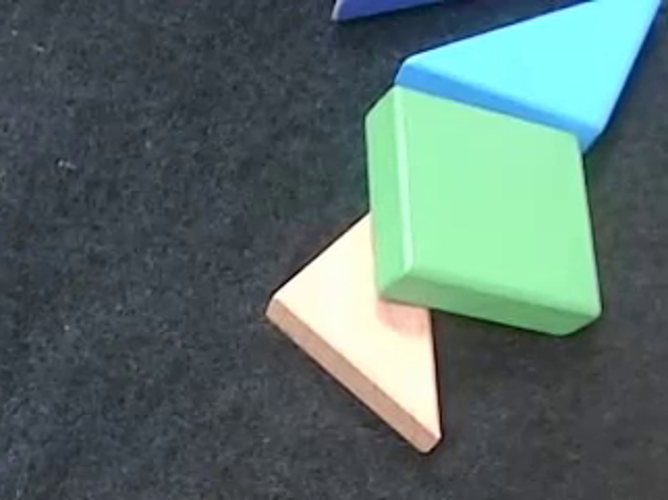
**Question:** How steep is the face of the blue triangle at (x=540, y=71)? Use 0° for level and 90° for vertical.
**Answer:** 2 degrees

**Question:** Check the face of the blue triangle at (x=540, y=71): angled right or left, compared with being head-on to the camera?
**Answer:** Right

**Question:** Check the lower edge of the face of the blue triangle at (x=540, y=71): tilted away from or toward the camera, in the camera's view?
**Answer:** Toward

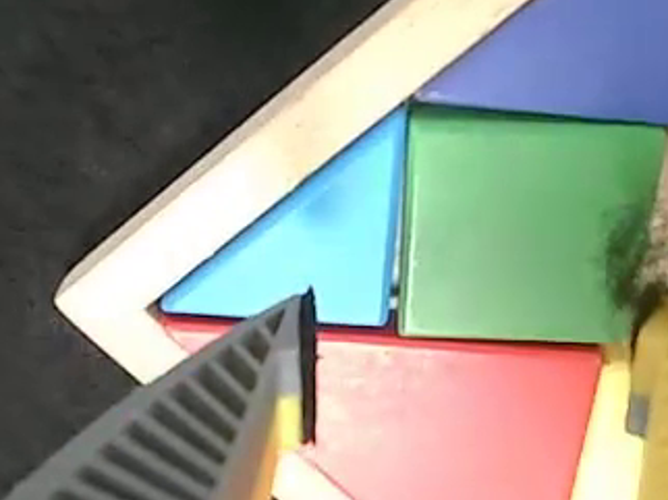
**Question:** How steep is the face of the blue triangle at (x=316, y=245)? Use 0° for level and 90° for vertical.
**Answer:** 0 degrees

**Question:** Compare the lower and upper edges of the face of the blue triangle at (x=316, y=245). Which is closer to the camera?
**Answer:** Upper

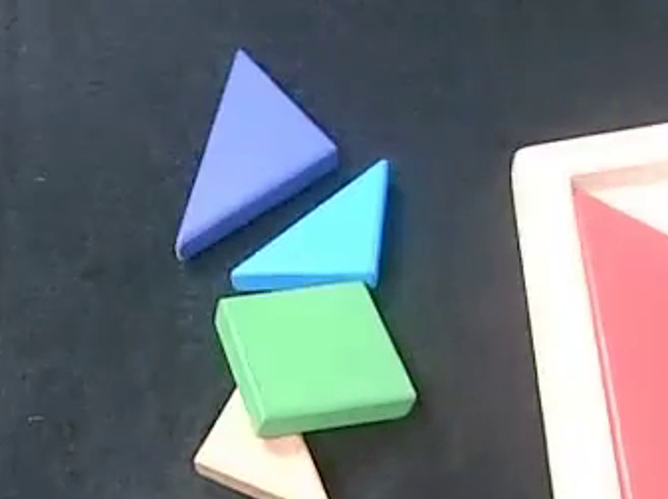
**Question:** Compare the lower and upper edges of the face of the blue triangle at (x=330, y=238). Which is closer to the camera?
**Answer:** Lower

